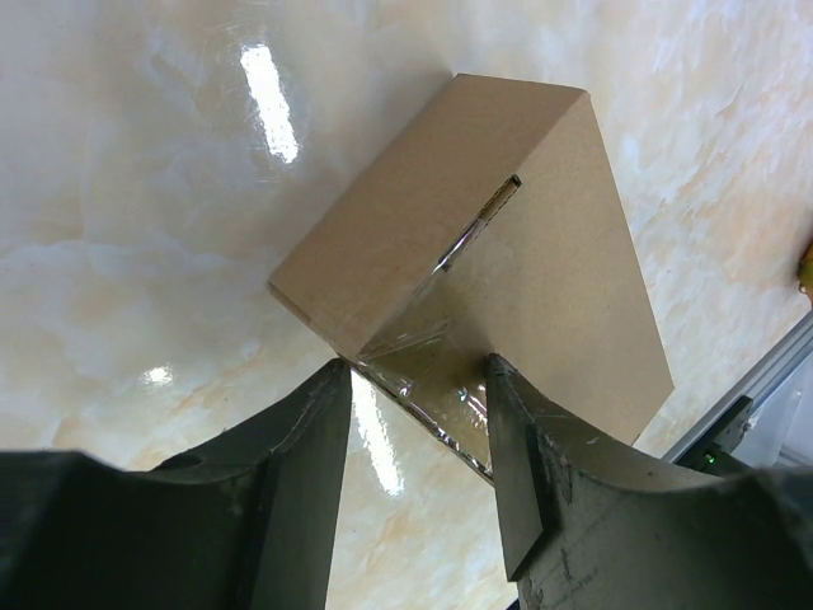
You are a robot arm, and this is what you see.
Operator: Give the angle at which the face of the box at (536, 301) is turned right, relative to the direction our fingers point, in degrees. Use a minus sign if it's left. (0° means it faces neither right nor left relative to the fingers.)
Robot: 39
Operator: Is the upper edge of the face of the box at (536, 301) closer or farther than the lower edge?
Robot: closer
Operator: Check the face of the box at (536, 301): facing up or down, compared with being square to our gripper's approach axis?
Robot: up
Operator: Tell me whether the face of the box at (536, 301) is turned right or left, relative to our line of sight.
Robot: right
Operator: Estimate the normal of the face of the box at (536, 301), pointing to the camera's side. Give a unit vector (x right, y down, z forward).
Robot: (0.57, 0.37, -0.73)
